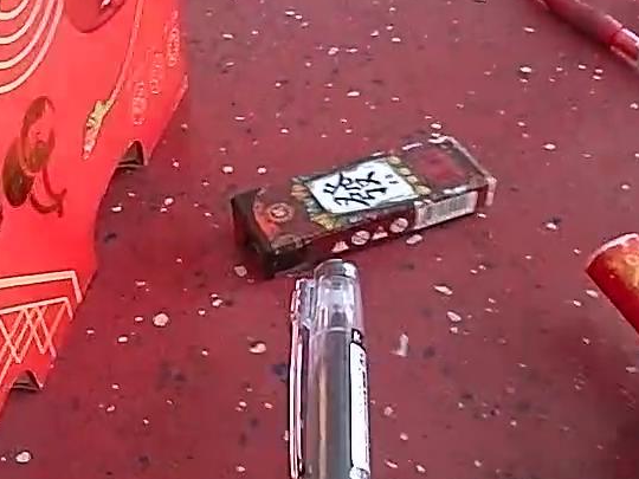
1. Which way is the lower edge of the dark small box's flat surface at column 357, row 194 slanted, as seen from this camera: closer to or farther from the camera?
Closer
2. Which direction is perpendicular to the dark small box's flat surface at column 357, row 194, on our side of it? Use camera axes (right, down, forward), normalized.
[0.00, -0.72, -0.69]
